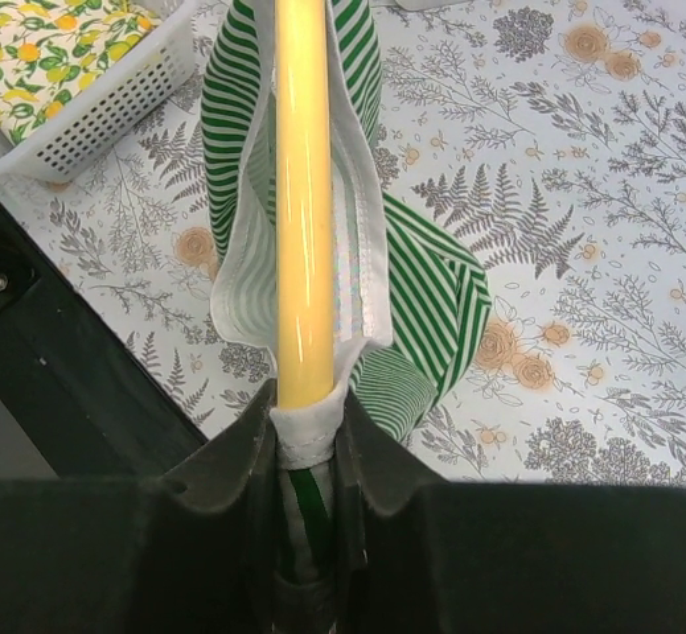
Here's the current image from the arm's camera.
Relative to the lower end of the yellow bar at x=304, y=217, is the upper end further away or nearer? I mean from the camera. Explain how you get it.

Ends: upper x=300, y=0; lower x=308, y=407
Axis, lower to upper (right, down, forward): [-0.03, -0.99, 0.13]
Result: further away

